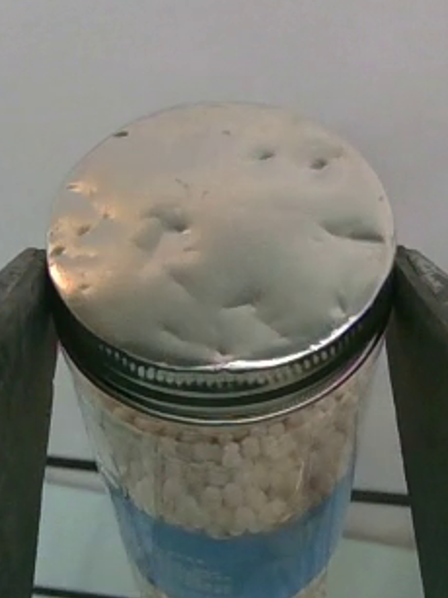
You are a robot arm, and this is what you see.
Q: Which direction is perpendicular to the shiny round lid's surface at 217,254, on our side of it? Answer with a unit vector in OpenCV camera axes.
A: (-0.04, -0.48, -0.88)
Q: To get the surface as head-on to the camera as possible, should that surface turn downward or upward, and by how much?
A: Turn it 32° down.
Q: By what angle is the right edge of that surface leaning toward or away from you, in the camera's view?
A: 3° toward.
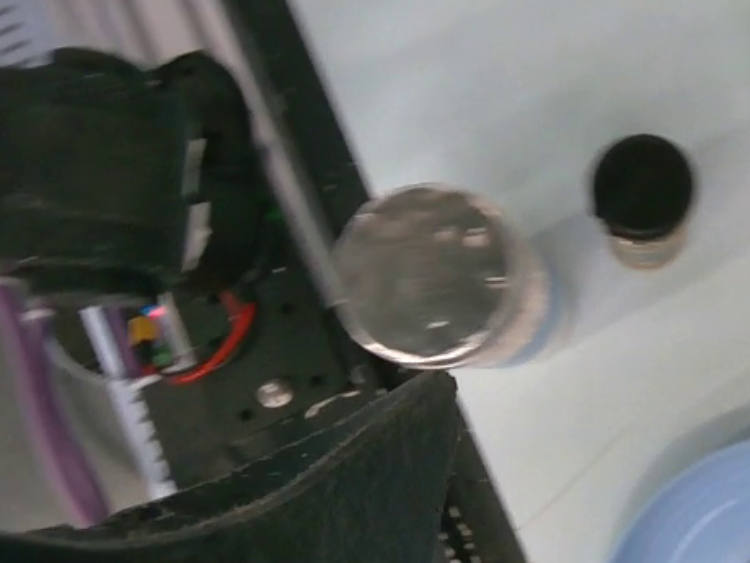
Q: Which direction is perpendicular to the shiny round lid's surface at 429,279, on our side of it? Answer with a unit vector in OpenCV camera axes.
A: (-0.34, -0.13, -0.93)
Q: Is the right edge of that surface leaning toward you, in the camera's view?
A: Yes.
